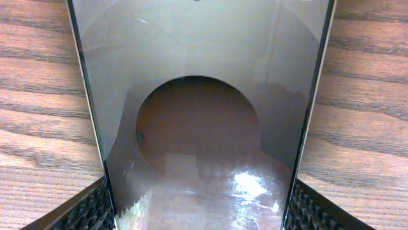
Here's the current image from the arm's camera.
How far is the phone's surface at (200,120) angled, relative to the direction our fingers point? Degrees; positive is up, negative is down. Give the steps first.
Normal (right, down, forward): [-0.02, 0.34, -0.94]
Fingers: [0.01, -0.44, 0.90]
Result: 6
